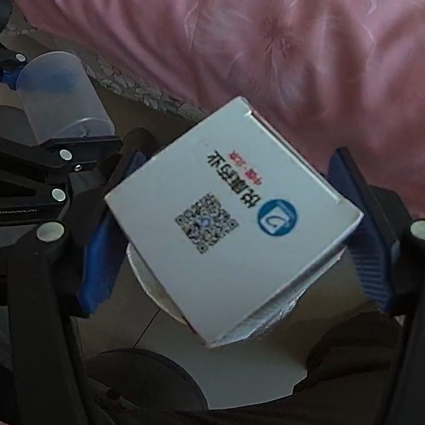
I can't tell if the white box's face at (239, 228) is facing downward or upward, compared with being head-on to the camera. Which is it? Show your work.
Normal (right, down, forward): (-0.24, -0.25, -0.94)
Result: Upward.
